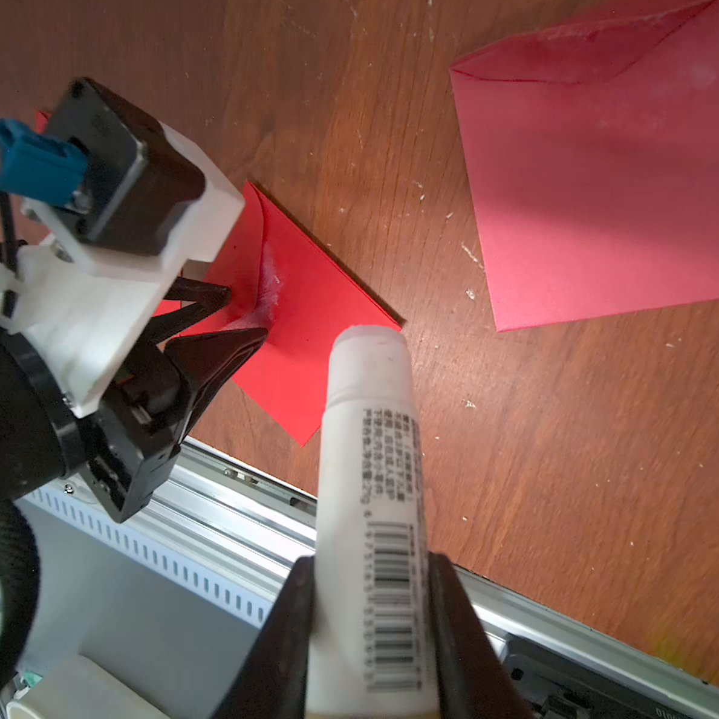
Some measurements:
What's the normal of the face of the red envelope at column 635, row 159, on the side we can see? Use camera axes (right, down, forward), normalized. (-0.38, 0.36, -0.85)
